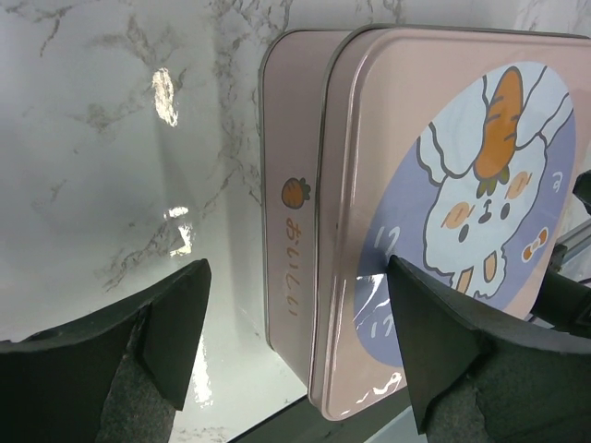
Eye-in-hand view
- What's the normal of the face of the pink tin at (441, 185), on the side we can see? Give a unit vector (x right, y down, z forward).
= (0.51, 0.38, -0.77)
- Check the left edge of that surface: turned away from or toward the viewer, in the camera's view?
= Toward
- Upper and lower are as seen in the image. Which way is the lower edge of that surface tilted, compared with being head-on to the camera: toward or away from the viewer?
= Away
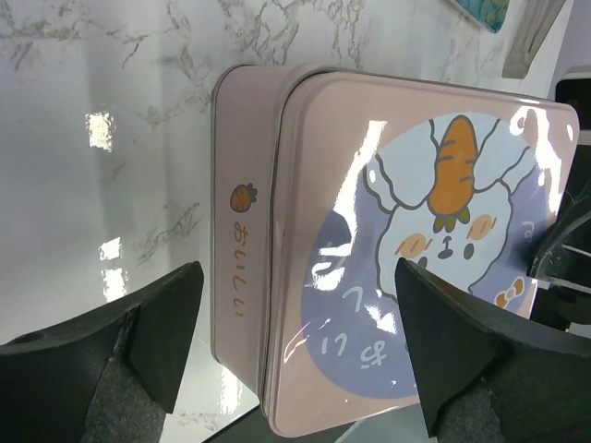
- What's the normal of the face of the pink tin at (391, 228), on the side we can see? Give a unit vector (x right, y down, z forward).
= (0.45, 0.30, -0.84)
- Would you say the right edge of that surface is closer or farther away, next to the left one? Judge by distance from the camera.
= Farther away
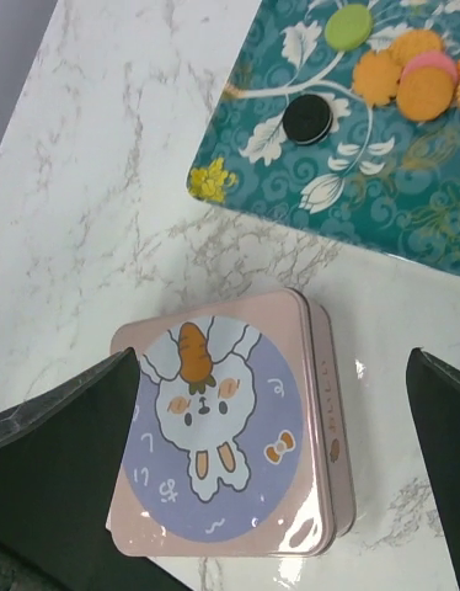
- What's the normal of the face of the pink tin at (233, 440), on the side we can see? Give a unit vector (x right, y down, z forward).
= (-0.51, -0.22, -0.83)
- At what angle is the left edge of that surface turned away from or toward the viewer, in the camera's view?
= Away by 31 degrees
